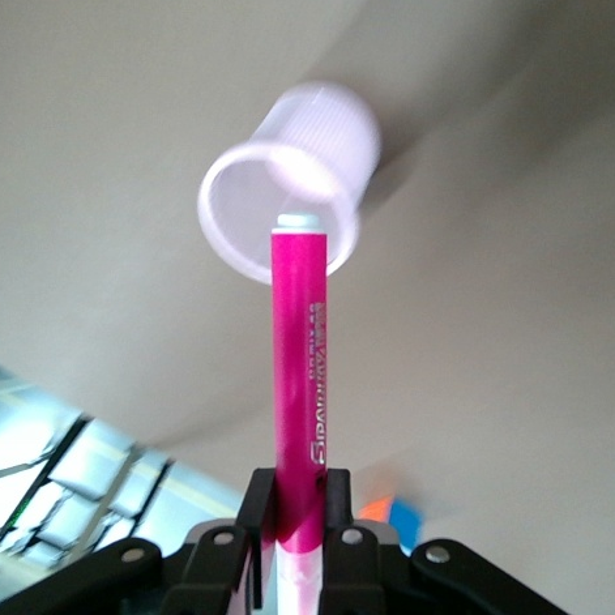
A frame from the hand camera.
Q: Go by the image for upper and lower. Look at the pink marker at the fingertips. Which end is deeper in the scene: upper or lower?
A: the lower end
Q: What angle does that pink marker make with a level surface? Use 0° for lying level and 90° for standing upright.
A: 34 degrees
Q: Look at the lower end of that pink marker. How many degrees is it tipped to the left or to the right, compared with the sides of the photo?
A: 0 degrees
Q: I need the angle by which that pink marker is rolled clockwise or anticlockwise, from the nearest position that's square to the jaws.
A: clockwise by 2 degrees
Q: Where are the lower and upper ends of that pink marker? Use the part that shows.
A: column 301, row 614 and column 302, row 214
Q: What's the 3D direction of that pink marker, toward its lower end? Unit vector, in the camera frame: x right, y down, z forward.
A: (0.00, 0.98, 0.18)
